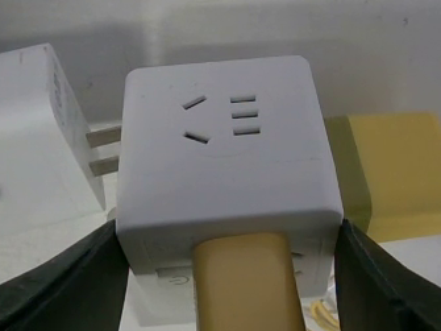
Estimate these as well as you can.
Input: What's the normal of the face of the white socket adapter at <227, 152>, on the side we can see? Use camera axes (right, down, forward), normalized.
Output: x=-0.07, y=-0.58, z=-0.81
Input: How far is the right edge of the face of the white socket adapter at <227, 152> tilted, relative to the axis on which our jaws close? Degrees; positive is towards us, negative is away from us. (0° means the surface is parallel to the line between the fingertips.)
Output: 1
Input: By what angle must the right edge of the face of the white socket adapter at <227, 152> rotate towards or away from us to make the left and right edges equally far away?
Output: Turn it away from us by 5°
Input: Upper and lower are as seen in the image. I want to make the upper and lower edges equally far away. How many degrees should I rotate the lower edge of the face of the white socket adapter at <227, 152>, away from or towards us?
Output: Turn it away from us by 37°
